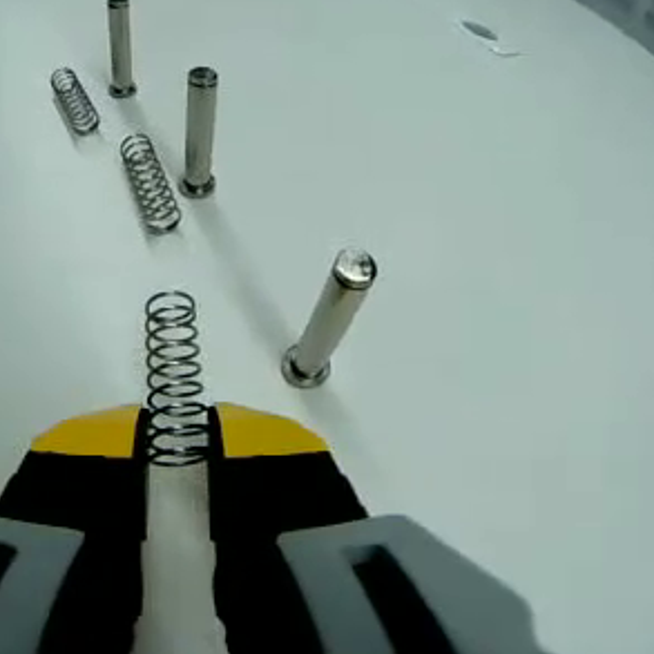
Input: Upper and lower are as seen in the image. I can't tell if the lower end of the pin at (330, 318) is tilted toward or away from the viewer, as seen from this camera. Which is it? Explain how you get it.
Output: Ends: lower (292, 384); upper (364, 251)
Axis, upper to lower (right, down, forward): [-0.27, 0.50, 0.82]
Result: away
